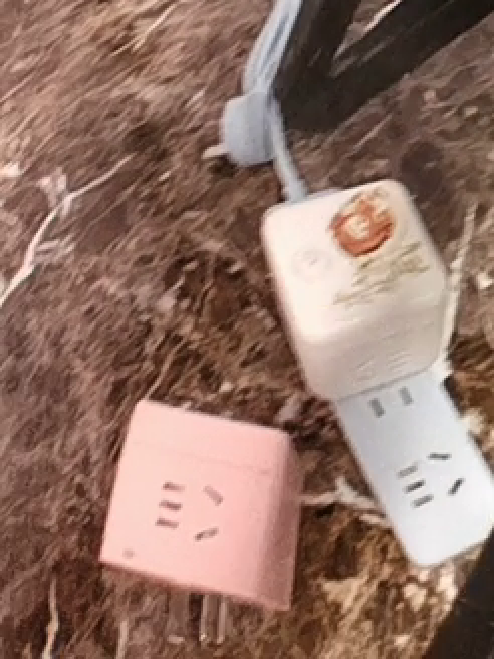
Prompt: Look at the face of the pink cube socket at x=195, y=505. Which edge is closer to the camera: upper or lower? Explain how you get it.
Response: Normal (right, down, forward): (-0.16, -0.44, -0.88)
Result: Lower.

